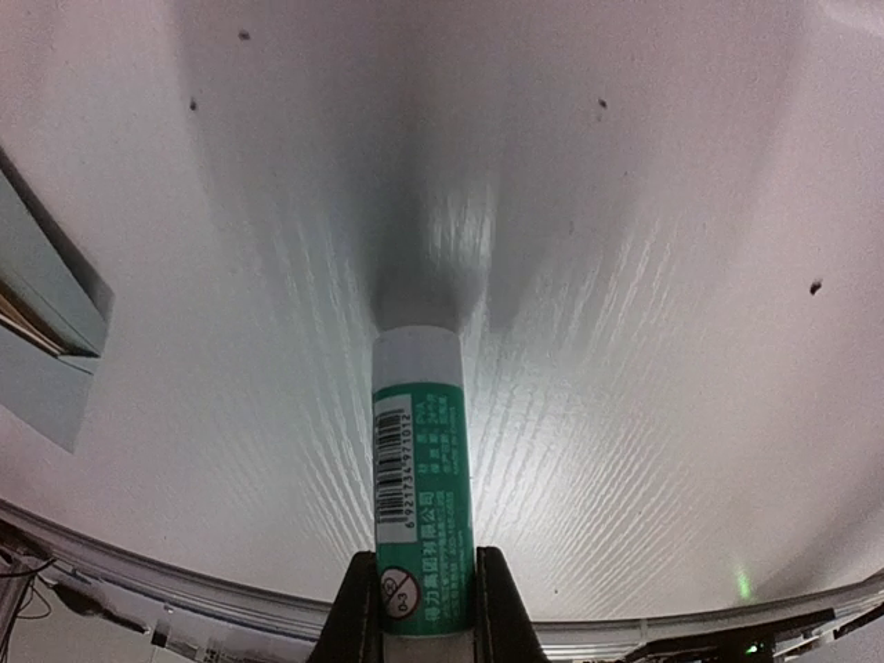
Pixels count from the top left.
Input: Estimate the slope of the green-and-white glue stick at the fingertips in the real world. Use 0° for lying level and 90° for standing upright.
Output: 63 deg
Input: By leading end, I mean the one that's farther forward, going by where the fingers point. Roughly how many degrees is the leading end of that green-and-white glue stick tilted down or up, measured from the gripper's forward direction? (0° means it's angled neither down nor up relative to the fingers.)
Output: 41 deg up
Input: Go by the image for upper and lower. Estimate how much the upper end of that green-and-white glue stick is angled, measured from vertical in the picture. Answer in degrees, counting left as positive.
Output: 3
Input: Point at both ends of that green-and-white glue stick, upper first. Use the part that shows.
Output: (x=412, y=326) and (x=431, y=637)
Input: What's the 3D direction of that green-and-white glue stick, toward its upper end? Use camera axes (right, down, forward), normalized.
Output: (-0.07, -0.92, 0.39)
